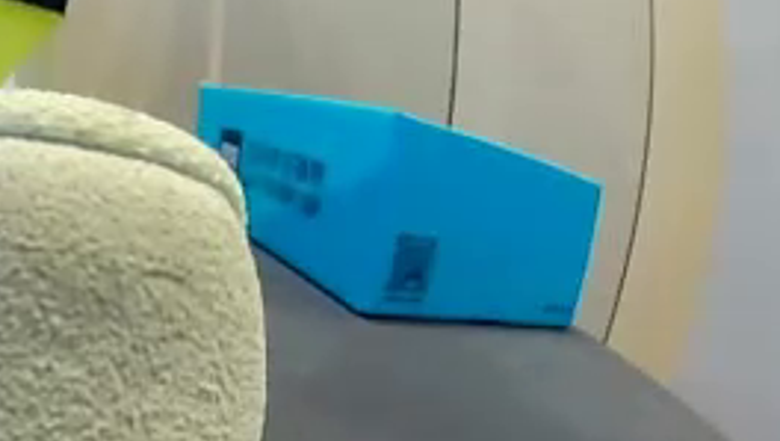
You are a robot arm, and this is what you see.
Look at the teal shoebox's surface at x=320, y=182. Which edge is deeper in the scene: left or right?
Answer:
the left edge
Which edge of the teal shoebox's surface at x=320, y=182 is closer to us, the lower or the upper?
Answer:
the lower edge
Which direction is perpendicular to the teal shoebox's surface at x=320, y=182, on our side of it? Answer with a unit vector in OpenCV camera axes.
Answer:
(-0.75, -0.10, -0.66)
